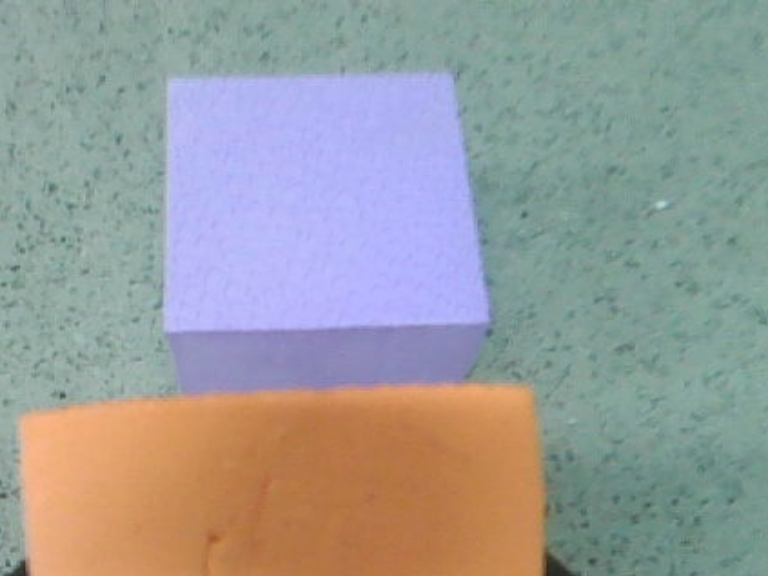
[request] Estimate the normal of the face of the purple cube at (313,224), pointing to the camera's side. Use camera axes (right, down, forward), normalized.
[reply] (0.08, -0.52, -0.85)
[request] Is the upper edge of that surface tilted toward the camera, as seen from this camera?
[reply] Nope
